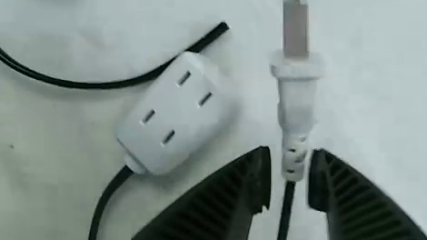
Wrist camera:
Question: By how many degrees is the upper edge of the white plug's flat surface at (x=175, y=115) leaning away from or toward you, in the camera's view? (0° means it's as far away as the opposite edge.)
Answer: Toward by 5°

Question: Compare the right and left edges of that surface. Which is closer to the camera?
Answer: Right

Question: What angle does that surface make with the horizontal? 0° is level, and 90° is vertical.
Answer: 4°

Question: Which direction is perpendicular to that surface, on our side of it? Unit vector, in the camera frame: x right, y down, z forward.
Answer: x=-0.32, y=0.10, z=-0.94

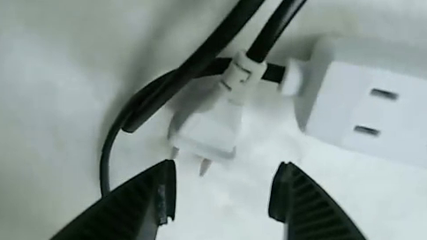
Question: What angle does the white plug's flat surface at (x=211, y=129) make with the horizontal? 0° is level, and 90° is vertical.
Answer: 5°

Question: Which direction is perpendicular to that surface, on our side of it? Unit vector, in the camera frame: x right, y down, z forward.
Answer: x=0.03, y=0.49, z=-0.87

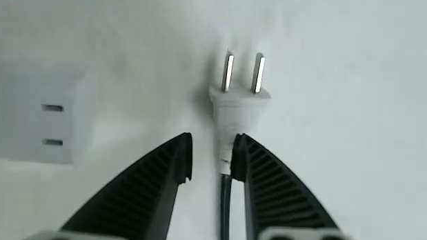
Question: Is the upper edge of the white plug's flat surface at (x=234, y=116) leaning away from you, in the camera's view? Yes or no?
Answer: No

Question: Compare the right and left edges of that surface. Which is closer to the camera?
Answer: Left

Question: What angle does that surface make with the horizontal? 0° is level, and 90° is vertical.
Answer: 8°

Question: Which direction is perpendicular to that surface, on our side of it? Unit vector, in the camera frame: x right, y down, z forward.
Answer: x=0.21, y=0.48, z=-0.85

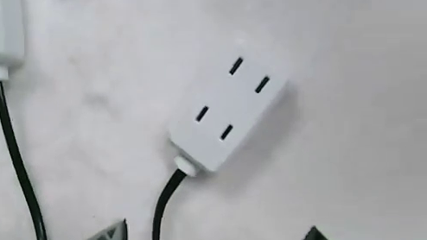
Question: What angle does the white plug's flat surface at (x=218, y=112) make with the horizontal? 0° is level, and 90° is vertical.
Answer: 8°

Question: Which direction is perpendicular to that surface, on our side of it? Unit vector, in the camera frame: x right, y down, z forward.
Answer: x=-0.11, y=-0.03, z=-0.99

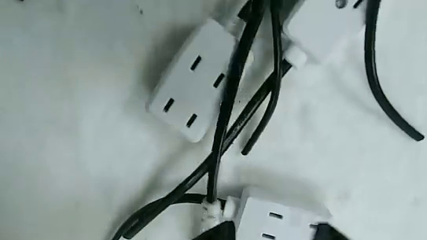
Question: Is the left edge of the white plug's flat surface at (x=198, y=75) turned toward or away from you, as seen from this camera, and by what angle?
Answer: Away by 3°

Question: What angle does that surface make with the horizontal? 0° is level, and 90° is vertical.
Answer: 2°

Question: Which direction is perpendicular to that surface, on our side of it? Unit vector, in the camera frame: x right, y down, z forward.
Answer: x=-0.02, y=0.16, z=-0.99

